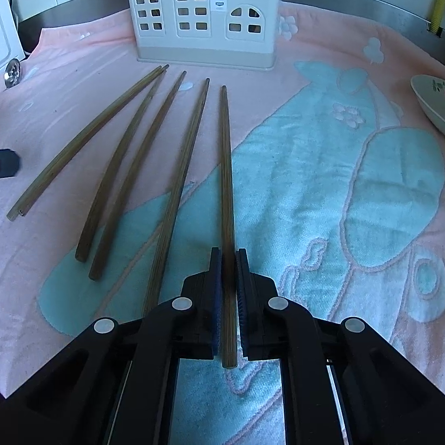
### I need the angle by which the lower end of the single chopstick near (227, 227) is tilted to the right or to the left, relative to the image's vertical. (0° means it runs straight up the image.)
Right by 2°

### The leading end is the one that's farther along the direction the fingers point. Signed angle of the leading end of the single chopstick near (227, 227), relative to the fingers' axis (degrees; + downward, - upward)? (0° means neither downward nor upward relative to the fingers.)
-37

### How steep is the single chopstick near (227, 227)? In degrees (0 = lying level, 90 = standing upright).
1°

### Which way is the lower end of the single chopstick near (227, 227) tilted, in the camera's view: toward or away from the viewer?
Toward

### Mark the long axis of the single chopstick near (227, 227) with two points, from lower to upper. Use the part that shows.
(231, 368) and (223, 85)

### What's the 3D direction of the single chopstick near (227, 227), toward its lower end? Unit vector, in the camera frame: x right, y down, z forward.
(0.01, 0.85, -0.52)

